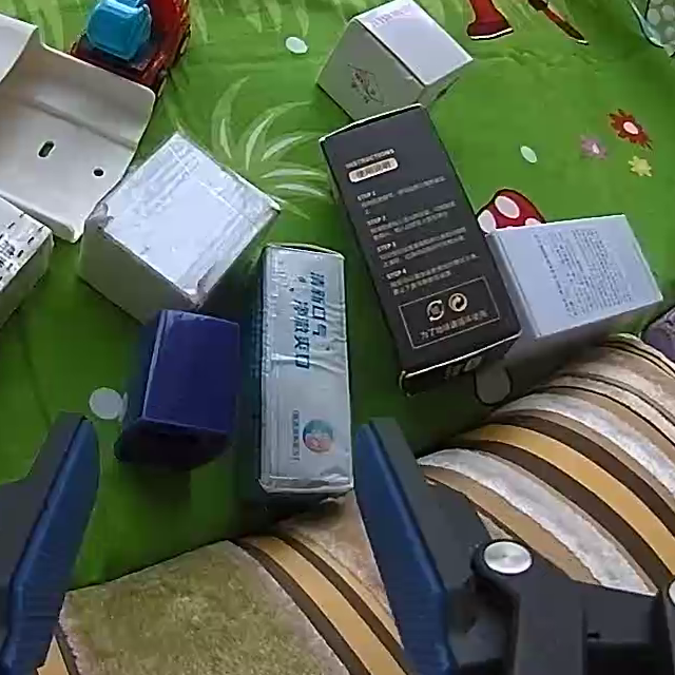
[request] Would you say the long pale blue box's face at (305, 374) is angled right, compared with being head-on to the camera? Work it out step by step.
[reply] Normal (right, down, forward): [0.39, -0.34, -0.86]
Result: Yes
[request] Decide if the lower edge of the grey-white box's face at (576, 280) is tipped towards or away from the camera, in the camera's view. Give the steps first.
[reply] Normal (right, down, forward): [0.40, -0.35, -0.85]
Result: Towards the camera
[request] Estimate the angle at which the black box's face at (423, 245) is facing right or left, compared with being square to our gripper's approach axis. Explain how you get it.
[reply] Normal (right, down, forward): [-0.06, -0.22, -0.97]
Fingers: [-0.18, -0.38, 0.91]
Result: 17° left
